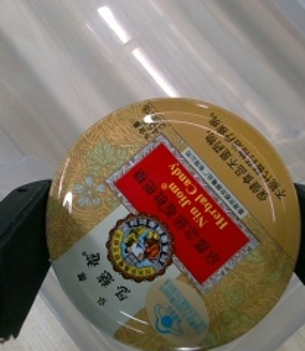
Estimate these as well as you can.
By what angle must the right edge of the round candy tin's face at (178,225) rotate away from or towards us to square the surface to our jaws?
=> Turn it away from us by 2°
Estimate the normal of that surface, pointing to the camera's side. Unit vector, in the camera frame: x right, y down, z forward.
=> x=0.02, y=-0.04, z=-1.00
